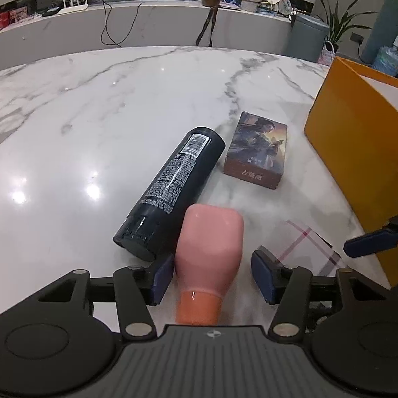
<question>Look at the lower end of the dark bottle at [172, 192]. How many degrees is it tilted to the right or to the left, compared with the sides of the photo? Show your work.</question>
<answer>Ends: lower [135, 255]; upper [211, 129]
Result: to the left by 31°</answer>
